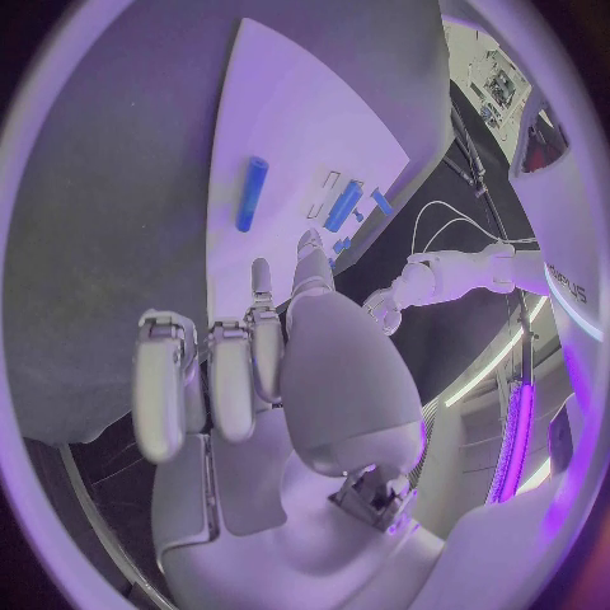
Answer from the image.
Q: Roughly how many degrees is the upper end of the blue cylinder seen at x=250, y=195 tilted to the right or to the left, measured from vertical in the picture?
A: 15 deg to the right
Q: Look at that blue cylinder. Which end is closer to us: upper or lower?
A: the upper end
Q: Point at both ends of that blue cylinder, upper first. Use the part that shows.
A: x=260, y=158 and x=241, y=231
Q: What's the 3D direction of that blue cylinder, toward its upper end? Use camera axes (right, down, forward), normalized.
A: x=0.46, y=-0.51, z=-0.72
